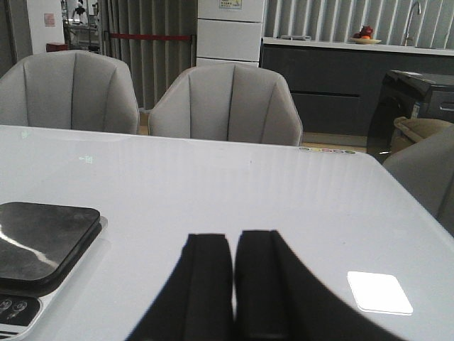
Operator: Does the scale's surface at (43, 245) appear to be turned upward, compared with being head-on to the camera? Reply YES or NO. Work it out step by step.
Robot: Normal (right, down, forward): [0.06, -0.92, -0.39]
Result: YES
